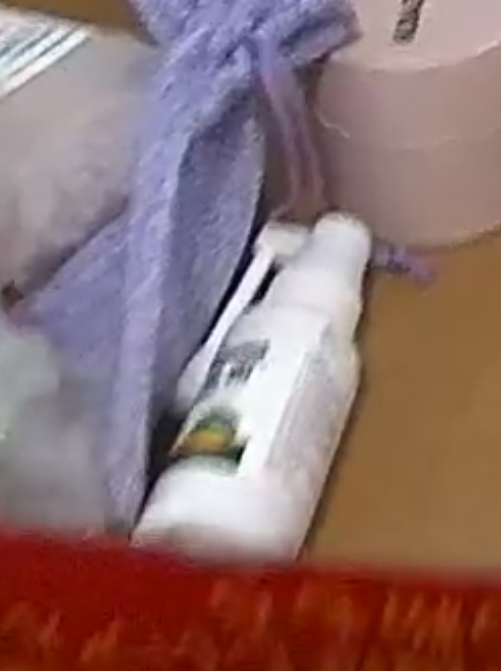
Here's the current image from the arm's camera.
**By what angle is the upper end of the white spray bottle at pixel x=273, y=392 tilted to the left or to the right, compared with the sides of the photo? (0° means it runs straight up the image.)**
16 degrees to the right

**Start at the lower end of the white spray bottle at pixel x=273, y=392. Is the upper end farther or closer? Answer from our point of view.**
Farther

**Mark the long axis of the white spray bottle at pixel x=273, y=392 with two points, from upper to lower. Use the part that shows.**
x=324, y=209 and x=220, y=575

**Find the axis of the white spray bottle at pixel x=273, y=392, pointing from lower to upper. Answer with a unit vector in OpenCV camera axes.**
(0.19, -0.62, 0.76)

